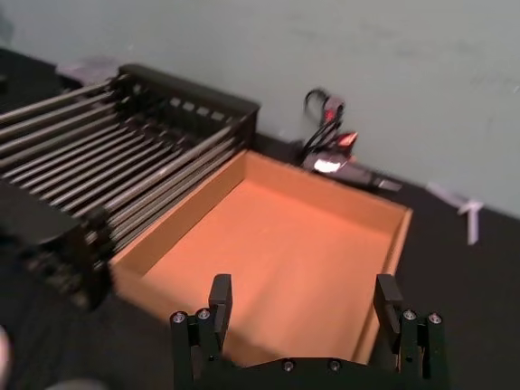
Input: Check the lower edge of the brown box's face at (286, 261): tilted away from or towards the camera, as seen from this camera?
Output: towards the camera
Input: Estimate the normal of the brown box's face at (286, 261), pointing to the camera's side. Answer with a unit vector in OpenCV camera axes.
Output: x=0.06, y=-0.78, z=-0.62
